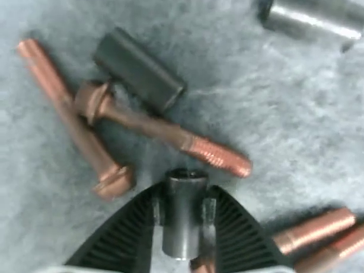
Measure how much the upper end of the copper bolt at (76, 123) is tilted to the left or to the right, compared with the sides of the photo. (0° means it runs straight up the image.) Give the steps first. Ends: upper (23, 40); lower (121, 194)
Result: 33° left
